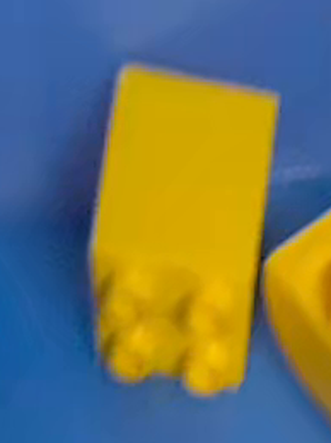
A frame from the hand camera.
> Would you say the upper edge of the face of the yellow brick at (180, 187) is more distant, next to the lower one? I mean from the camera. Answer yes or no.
Yes.
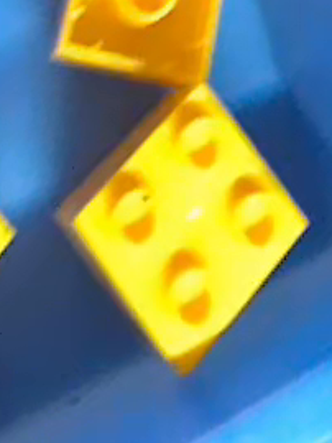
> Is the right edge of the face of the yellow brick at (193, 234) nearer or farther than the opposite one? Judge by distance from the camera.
Farther.
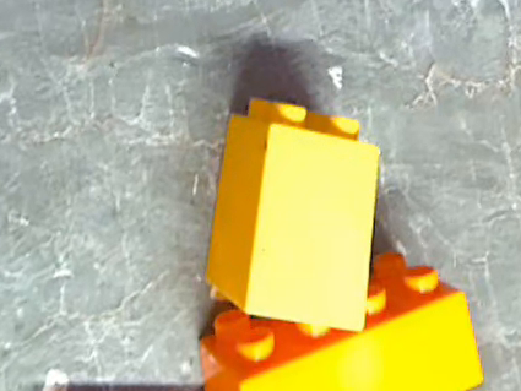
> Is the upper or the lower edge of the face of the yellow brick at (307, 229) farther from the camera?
Lower.
